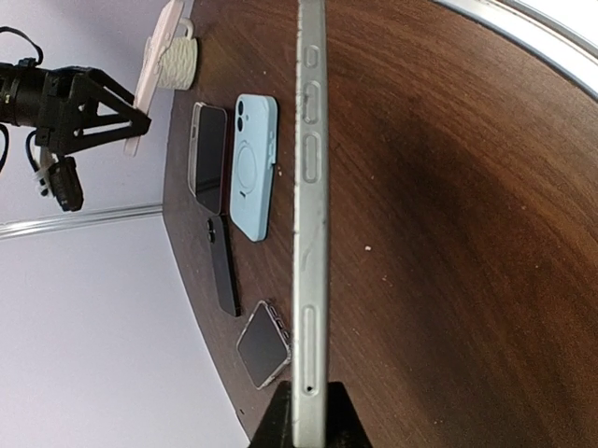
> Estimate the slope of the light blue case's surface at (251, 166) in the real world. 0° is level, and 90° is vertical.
1°
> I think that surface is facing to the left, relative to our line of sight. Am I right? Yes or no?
yes
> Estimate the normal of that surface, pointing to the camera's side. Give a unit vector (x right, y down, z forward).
x=-0.82, y=0.14, z=-0.56
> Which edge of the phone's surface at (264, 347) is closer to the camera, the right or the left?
right
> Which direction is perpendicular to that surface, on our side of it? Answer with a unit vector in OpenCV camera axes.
x=-0.82, y=0.12, z=-0.56
